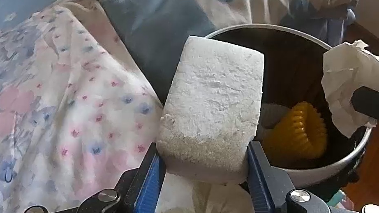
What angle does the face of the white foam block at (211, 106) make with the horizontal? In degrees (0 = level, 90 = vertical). 11°
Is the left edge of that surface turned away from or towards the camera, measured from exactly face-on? towards the camera
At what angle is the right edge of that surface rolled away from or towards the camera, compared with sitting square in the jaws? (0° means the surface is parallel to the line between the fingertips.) away from the camera by 8°
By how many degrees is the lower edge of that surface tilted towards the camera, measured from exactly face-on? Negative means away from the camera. 30
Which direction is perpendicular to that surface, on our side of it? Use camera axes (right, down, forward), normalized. [0.10, -0.49, -0.87]
